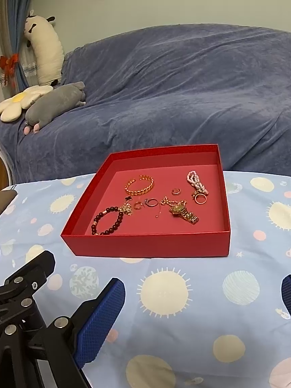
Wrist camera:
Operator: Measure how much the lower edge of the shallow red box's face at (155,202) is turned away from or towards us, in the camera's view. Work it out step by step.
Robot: Normal (right, down, forward): (-0.22, -0.77, -0.60)
Result: towards us by 49 degrees
